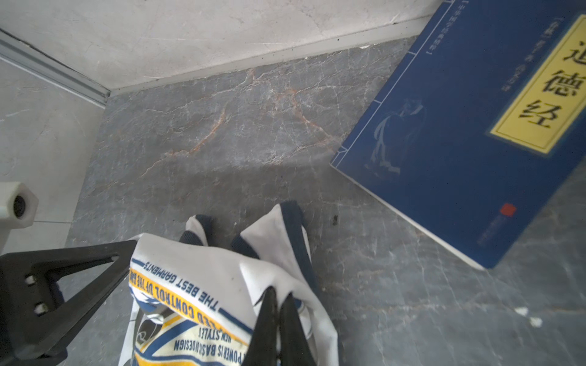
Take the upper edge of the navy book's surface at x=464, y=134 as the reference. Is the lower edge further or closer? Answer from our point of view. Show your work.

Normal (right, down, forward): (-0.41, -0.25, -0.88)
Result: closer

